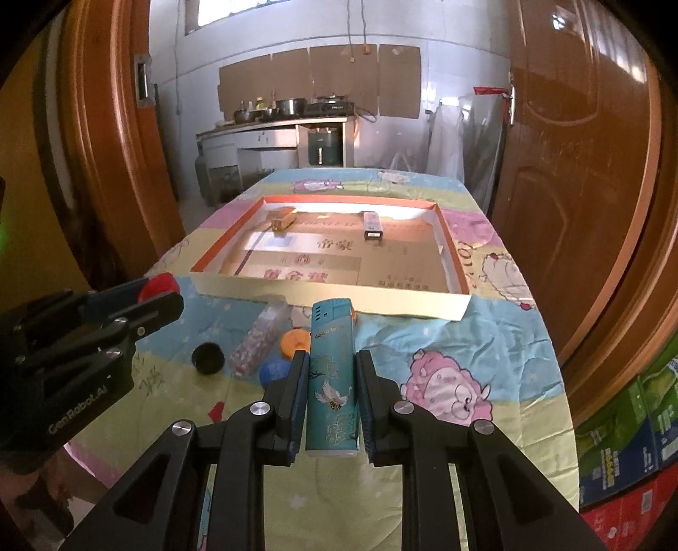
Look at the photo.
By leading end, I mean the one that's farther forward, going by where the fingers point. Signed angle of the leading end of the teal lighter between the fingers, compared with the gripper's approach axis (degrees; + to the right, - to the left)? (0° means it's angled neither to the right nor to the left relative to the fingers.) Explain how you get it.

Ends: upper column 331, row 298; lower column 333, row 456
Axis, lower to upper (right, down, forward): [-0.03, -0.70, 0.71]
Fingers: [-0.02, -0.20, 0.98]
Result: -1

